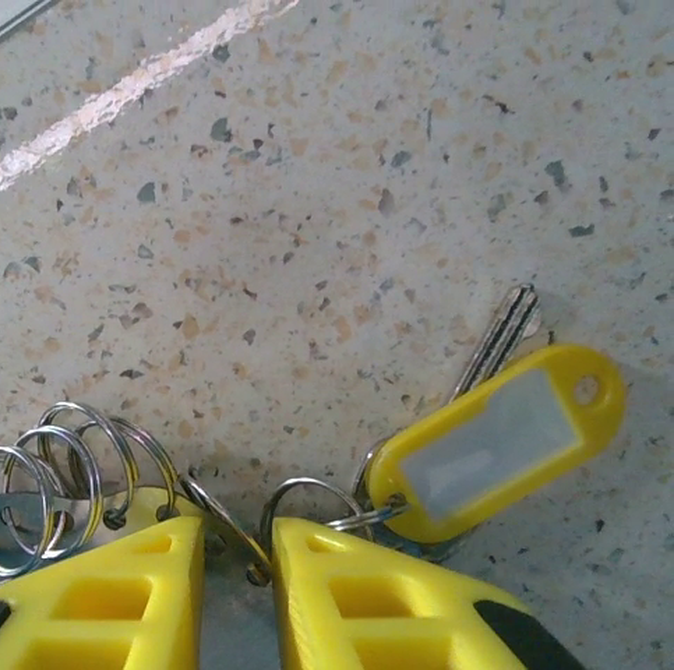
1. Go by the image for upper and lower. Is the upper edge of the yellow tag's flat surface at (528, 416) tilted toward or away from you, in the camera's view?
toward
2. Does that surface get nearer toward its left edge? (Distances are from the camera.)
yes
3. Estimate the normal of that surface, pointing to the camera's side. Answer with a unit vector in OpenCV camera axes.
[0.14, 0.10, -0.99]
